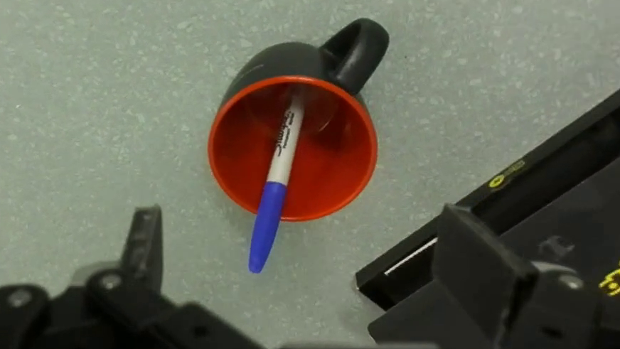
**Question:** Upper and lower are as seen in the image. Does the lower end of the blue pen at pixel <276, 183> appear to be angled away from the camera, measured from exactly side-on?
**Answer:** No.

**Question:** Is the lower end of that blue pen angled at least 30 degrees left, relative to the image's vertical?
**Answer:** No.

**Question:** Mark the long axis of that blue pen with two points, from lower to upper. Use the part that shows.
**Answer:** <254, 272> and <299, 93>

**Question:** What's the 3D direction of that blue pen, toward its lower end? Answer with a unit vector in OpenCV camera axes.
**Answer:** [-0.20, 0.91, -0.36]

